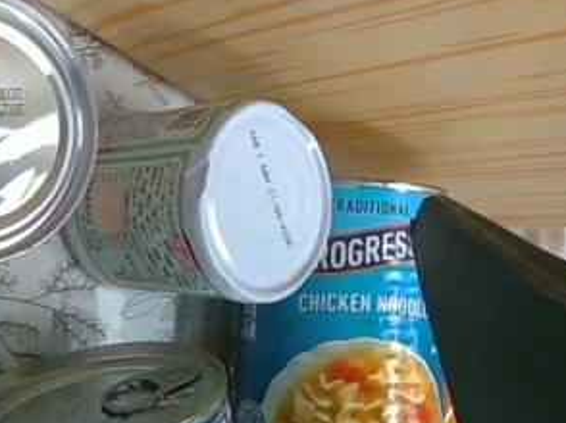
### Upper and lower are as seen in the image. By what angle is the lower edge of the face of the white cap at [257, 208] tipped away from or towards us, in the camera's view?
0 degrees

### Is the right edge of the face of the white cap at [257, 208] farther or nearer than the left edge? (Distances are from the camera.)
farther

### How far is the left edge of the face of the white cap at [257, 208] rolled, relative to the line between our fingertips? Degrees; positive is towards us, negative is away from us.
42

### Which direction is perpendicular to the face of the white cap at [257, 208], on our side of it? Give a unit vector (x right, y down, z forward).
(0.75, 0.00, -0.66)

